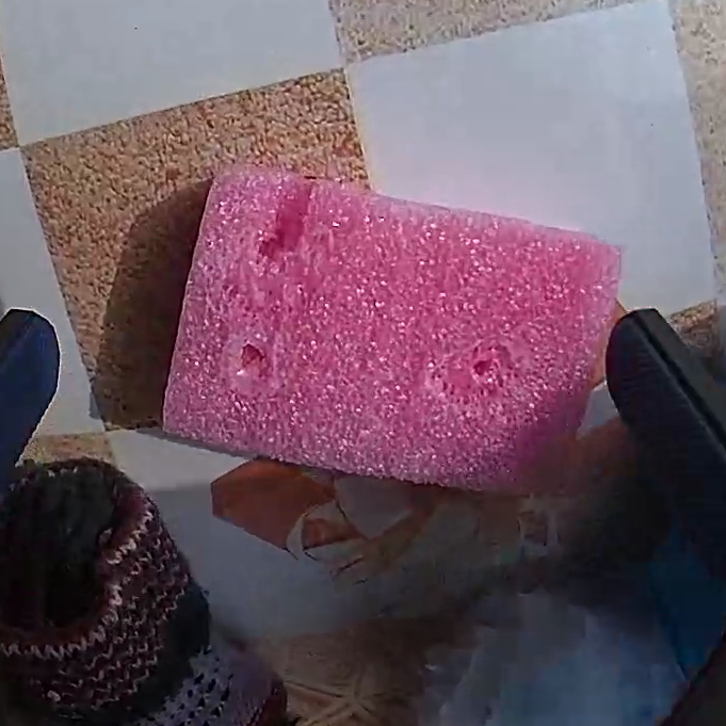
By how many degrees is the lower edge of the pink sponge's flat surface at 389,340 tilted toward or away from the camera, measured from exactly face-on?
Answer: 17 deg away
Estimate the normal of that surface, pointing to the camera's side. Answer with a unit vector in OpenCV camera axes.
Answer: [0.01, 0.32, -0.95]
